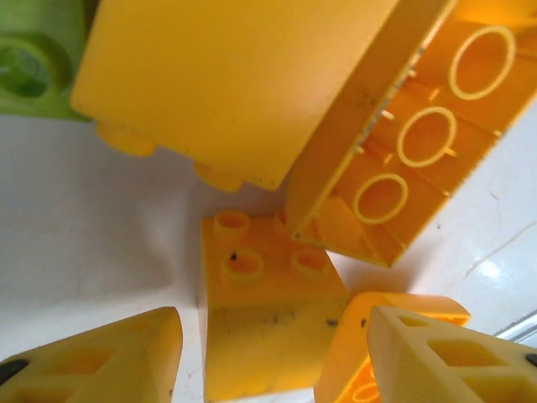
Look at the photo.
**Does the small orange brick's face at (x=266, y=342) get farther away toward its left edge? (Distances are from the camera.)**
Nope

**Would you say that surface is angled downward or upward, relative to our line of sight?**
Down

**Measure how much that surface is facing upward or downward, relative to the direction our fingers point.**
8° down

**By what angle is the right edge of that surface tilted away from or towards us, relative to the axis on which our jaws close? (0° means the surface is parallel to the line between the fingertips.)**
13° away

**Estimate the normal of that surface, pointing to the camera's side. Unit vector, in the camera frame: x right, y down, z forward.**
[0.23, 0.53, -0.82]

